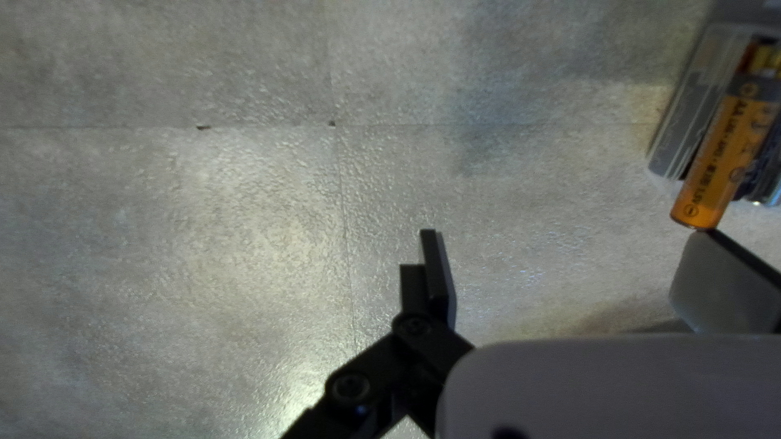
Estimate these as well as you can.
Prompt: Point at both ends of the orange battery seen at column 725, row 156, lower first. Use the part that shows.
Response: column 689, row 227 and column 764, row 77

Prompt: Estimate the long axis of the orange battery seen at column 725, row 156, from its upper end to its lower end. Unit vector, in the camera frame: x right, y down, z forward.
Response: x=-0.24, y=0.93, z=0.29

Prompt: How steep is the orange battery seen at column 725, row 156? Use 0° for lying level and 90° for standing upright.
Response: 14°

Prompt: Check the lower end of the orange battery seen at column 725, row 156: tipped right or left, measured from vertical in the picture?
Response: Left

